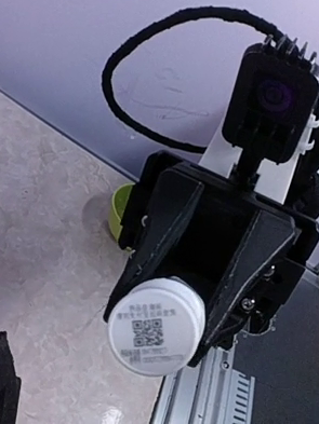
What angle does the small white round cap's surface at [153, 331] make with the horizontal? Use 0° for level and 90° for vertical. 52 deg.
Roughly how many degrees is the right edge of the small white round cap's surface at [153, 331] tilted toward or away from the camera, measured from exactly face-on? Toward by 7 deg.
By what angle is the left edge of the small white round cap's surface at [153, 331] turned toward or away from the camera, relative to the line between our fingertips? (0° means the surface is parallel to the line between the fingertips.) Away by 4 deg.
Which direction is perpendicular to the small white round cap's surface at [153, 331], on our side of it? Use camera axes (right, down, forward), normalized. [-0.10, -0.13, -0.99]
